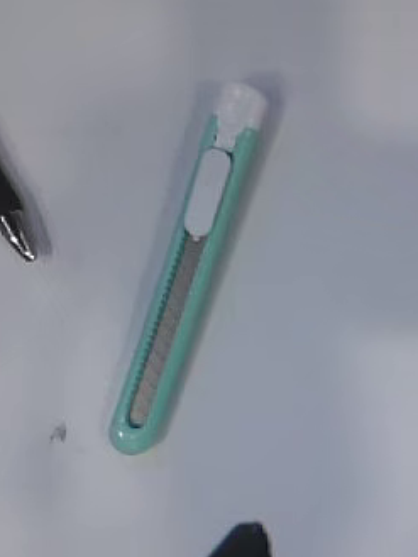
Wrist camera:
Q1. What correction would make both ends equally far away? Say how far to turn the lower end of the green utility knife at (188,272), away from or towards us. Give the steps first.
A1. Ends: lower (127,454); upper (248,86)
Axis, upper to lower (right, down, forward): (-0.32, 0.94, 0.14)
Result: turn it 8 degrees towards us

